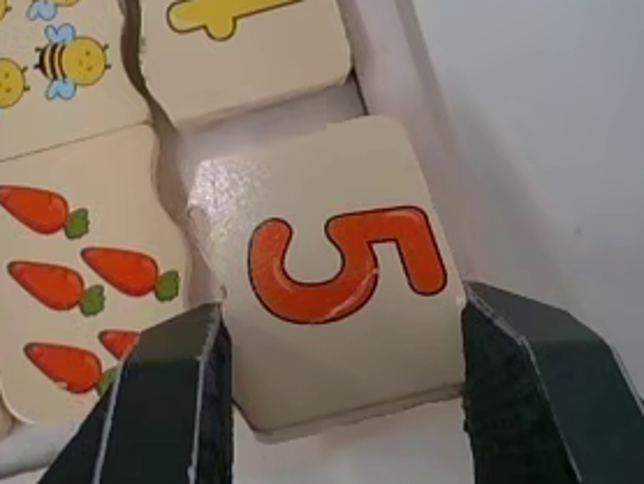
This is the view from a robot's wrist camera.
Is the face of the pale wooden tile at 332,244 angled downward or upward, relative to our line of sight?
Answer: Upward
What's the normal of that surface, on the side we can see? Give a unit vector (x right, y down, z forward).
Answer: (-0.03, -0.38, -0.92)
